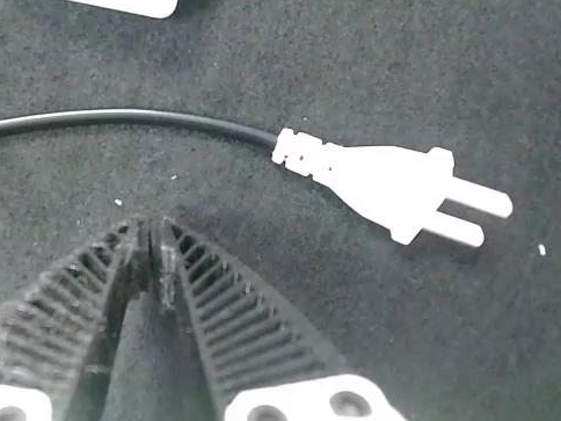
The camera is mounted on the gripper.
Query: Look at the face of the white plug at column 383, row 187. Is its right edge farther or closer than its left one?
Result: farther
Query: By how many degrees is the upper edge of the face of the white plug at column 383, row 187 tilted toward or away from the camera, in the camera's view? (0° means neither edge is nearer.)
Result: 3° toward
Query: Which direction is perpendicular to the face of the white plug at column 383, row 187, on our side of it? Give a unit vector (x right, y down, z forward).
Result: x=0.09, y=0.09, z=-0.99
